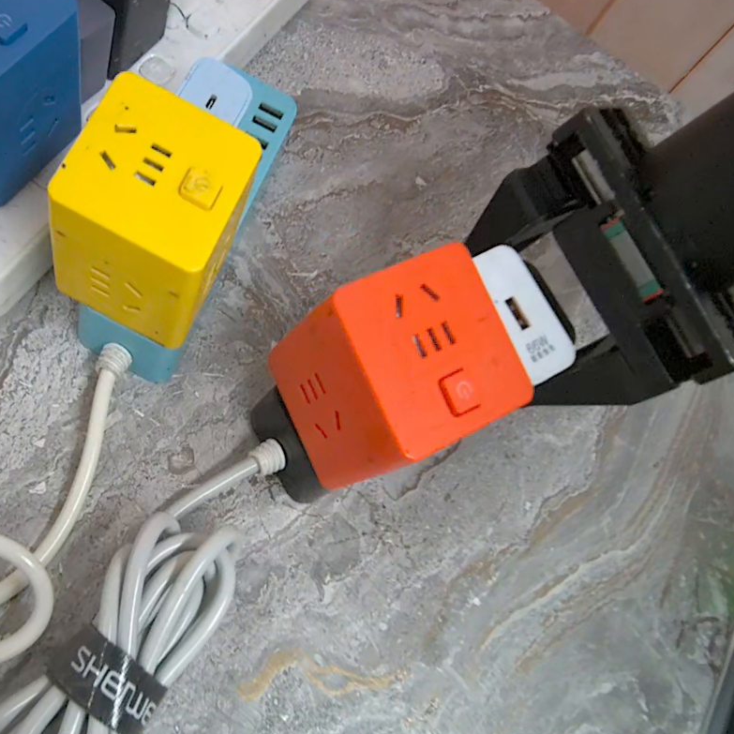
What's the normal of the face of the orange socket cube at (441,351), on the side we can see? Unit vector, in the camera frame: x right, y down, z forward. (0.44, -0.31, -0.85)
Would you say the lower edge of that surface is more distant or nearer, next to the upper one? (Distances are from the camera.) Nearer
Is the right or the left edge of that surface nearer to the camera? Left
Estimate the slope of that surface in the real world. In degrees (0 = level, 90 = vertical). 9°
